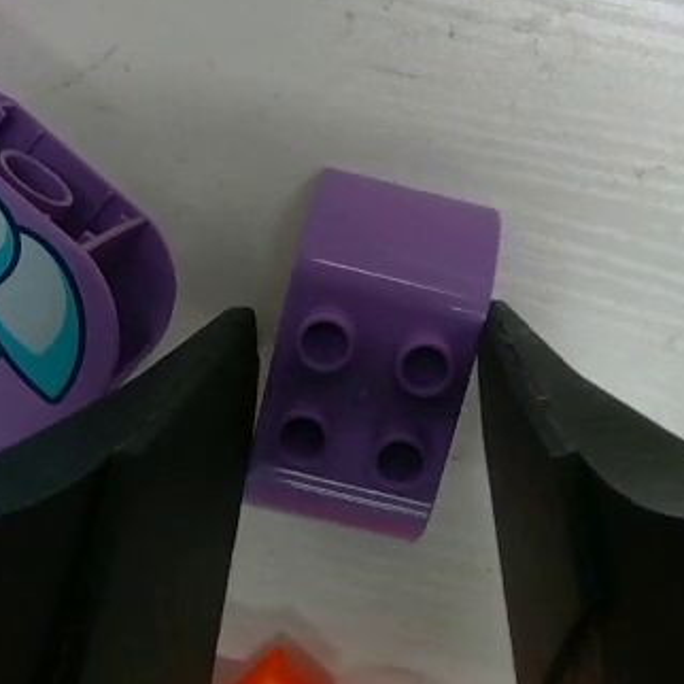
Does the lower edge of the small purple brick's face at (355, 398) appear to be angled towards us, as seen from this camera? no
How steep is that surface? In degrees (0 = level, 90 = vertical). 3°
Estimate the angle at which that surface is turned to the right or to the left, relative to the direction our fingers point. 0°
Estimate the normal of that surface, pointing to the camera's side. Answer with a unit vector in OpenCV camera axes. x=-0.07, y=0.35, z=-0.93
